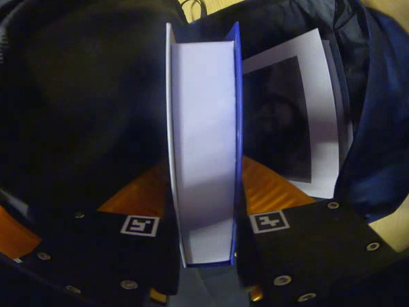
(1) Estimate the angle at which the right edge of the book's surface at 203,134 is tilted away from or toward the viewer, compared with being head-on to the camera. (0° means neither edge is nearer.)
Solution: Away from the viewer by 4°.
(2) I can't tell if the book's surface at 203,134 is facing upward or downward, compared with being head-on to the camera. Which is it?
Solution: Downward.
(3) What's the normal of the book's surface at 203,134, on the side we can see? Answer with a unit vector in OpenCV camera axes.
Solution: [0.07, 0.29, -0.95]
